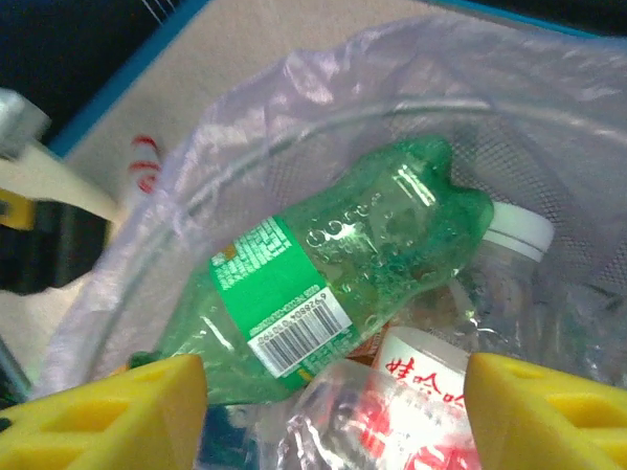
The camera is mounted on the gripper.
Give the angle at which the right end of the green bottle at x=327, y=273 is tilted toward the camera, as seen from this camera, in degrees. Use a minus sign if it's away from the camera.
-6
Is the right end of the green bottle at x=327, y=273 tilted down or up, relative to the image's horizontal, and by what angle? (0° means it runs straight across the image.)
up by 36°
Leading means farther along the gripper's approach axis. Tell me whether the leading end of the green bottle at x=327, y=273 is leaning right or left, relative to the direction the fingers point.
right
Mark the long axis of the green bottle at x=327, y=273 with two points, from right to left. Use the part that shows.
x=469, y=170 and x=177, y=380
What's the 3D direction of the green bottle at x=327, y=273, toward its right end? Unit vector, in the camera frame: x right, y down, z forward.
[0.82, -0.57, 0.11]
